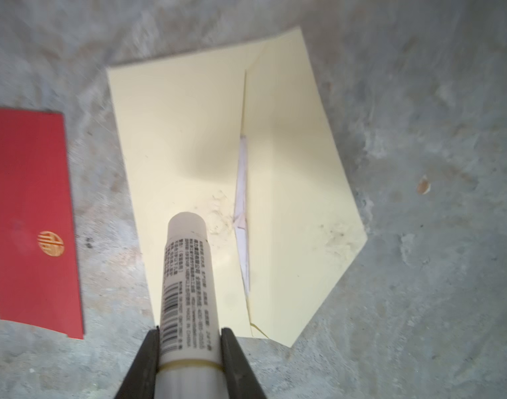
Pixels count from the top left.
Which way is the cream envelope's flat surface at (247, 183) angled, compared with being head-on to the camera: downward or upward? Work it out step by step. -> Normal (right, down, forward): (0.11, 0.26, -0.96)
Result: Down
